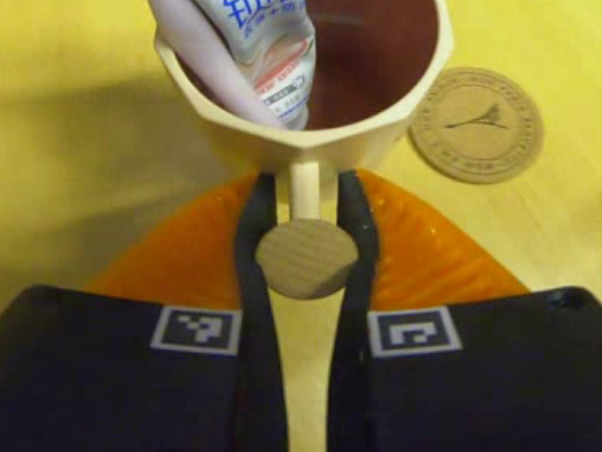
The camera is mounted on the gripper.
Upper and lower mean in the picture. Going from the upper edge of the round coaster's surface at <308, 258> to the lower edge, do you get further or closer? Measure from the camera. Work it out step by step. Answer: Normal (right, down, forward): x=0.03, y=-0.34, z=-0.94
Result: Closer
